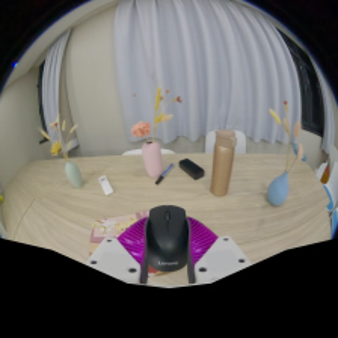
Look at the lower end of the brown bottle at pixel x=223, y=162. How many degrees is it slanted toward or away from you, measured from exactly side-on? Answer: away from me by 31°
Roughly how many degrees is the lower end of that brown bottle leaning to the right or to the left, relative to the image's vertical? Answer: to the left by 7°
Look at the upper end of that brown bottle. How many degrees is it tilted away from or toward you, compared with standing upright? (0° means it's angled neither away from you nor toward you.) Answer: 0°
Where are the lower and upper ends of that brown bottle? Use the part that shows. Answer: x=218, y=195 and x=226, y=129
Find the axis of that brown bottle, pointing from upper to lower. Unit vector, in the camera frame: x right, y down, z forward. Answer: [0.10, 0.84, 0.53]
